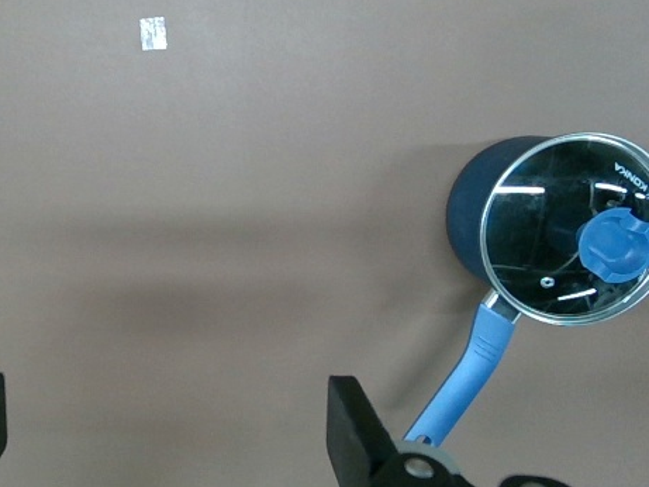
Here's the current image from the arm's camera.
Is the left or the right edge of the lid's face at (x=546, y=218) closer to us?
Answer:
Left
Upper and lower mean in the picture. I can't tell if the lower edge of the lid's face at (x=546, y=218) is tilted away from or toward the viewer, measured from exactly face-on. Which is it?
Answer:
Away
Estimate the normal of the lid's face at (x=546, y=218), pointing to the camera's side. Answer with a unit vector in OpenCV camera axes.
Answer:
x=0.17, y=0.22, z=-0.96
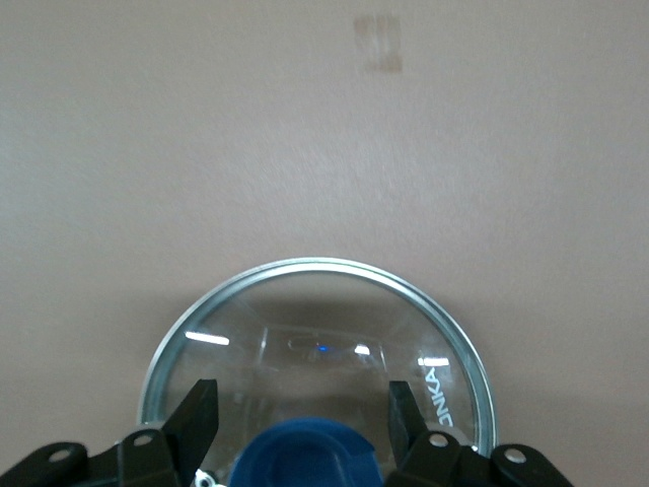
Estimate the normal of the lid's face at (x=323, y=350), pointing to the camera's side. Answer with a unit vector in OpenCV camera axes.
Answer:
x=-0.03, y=-0.05, z=-1.00
